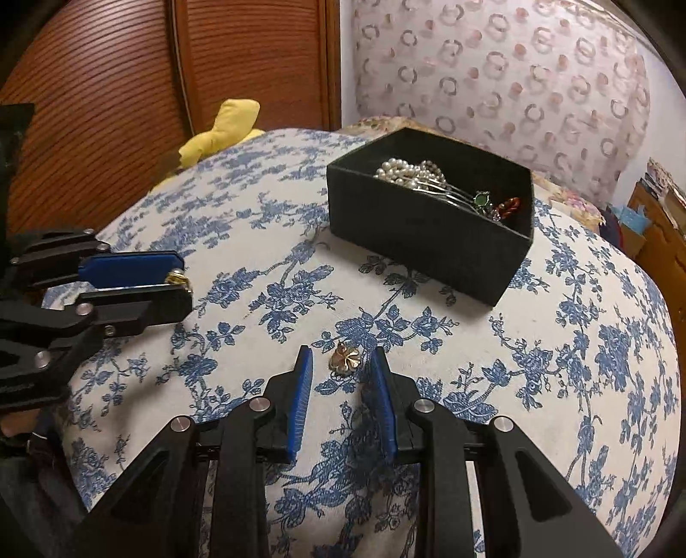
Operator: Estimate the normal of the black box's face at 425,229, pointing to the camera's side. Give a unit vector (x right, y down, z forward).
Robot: [-0.56, 0.64, -0.53]
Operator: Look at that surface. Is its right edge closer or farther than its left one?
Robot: Closer
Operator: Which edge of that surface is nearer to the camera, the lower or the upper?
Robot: Upper
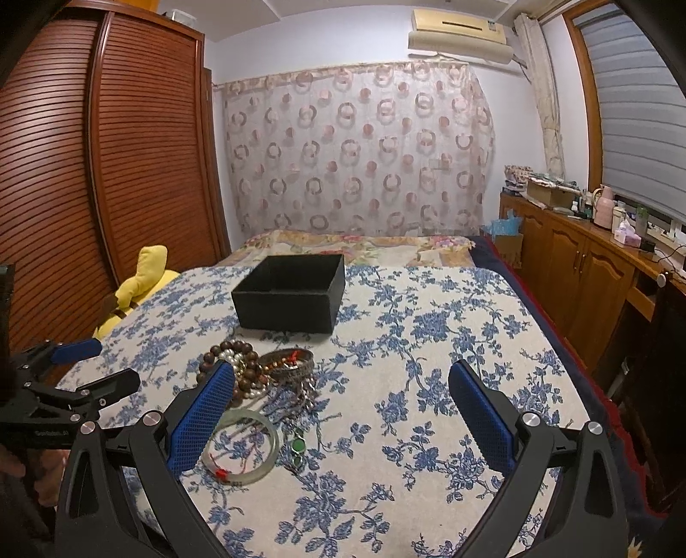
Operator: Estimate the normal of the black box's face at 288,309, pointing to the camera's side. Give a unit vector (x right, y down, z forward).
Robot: [-0.13, 0.45, -0.88]
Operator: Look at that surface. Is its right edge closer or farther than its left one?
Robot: Closer
